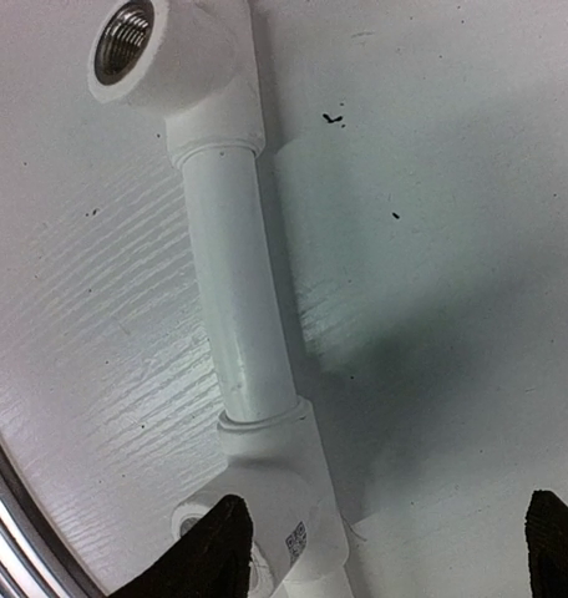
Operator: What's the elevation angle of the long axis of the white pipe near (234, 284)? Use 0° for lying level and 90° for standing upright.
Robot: 1°
